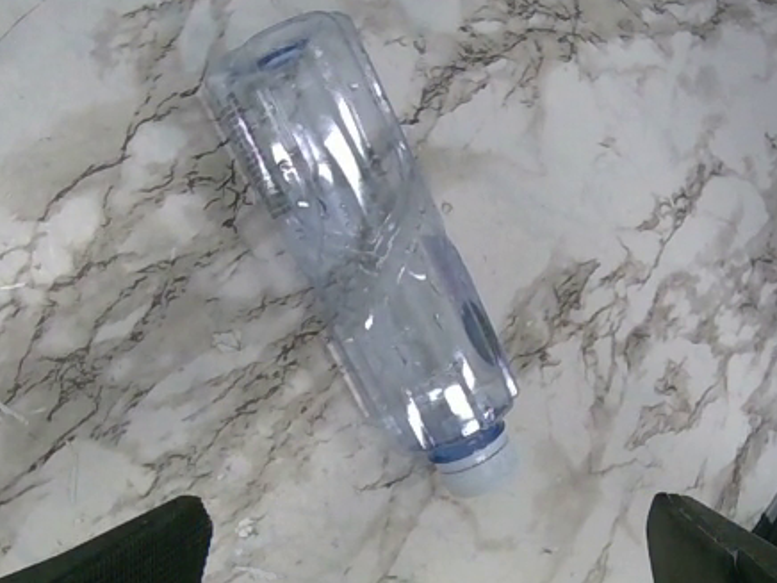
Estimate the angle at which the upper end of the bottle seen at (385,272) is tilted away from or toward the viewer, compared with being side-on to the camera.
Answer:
3° toward the viewer.
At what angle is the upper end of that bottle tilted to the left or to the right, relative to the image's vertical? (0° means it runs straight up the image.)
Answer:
27° to the left.
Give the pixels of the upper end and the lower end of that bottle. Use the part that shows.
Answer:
(263,31) and (493,486)
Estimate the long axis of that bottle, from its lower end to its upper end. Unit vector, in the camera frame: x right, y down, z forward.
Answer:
(-0.45, -0.89, -0.07)
